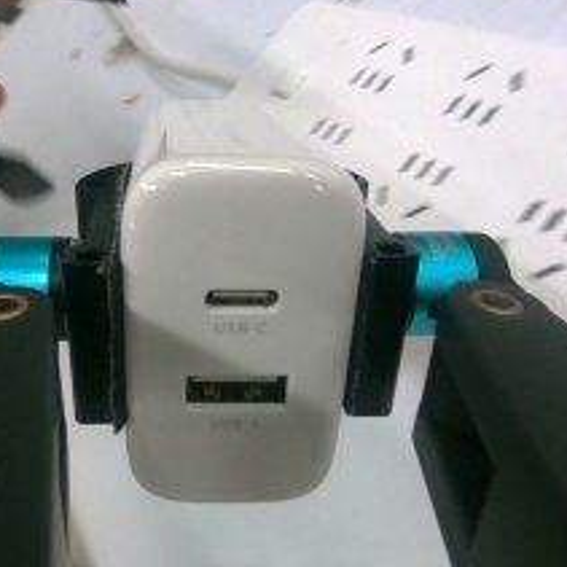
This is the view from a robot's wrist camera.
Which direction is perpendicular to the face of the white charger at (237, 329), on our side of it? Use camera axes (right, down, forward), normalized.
[0.15, 0.37, -0.92]
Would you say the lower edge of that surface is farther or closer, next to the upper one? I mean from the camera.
Farther
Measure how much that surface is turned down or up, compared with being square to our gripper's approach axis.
0 degrees
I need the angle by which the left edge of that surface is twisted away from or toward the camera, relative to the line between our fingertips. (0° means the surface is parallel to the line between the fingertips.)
2 degrees away
